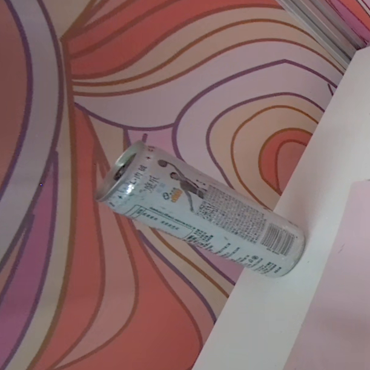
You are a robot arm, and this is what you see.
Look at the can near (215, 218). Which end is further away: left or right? Right.
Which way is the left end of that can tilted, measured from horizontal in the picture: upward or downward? Up.
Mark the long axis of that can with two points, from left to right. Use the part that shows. (111, 167) and (298, 259)
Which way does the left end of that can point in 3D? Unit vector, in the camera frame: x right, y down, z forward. (-0.84, -0.50, -0.22)
